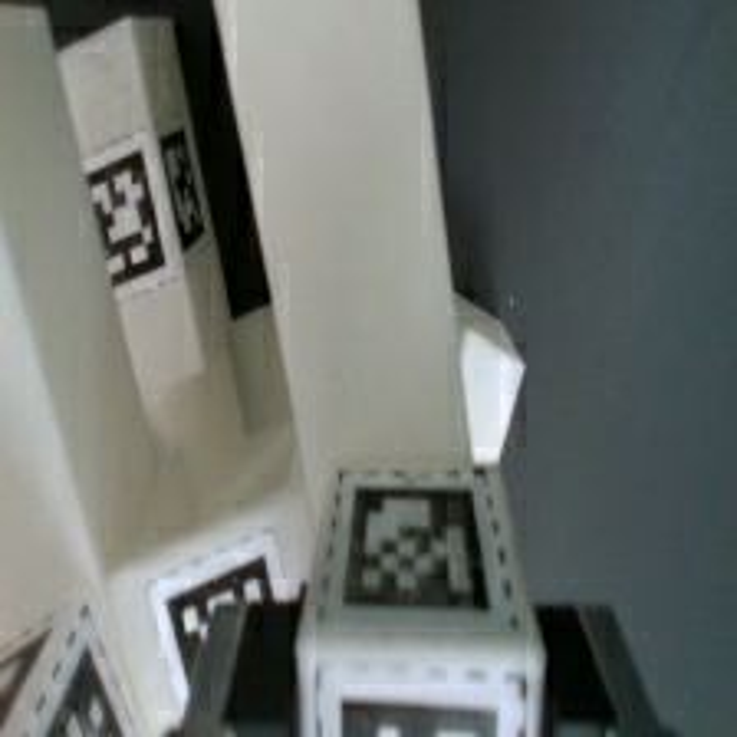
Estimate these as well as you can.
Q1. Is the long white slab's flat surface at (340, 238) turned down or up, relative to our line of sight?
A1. down

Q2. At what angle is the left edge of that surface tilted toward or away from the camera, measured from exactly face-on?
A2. 0 deg

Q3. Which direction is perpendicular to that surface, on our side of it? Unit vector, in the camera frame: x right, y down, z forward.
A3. [0.05, 0.32, -0.95]

